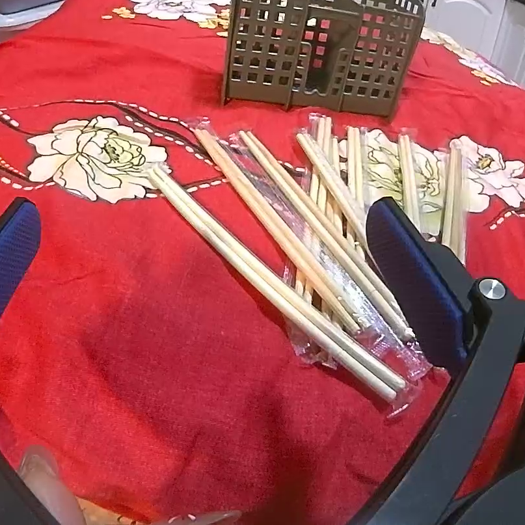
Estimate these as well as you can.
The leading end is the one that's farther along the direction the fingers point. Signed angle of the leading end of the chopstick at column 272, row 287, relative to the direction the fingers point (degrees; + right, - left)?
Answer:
-36
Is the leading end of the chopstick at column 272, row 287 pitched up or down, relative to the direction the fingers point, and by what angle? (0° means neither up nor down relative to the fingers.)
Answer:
Up by 13°
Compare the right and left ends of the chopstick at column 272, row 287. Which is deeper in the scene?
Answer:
Left
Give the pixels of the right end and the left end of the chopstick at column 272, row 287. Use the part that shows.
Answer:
column 398, row 394 and column 151, row 169
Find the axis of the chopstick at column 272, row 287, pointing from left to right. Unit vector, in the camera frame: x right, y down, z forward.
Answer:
(0.67, 0.63, -0.40)
